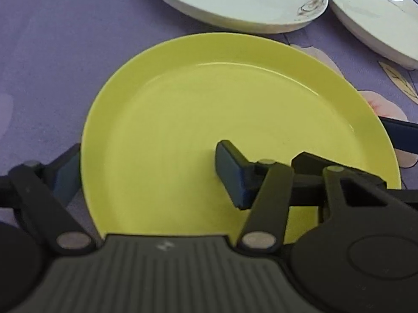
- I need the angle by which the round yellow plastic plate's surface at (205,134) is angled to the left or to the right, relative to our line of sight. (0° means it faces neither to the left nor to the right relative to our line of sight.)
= Right by 14°.
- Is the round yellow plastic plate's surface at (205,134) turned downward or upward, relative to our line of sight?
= Up.
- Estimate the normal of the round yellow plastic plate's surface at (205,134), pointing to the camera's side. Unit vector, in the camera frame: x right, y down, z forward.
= x=0.22, y=-0.44, z=-0.87
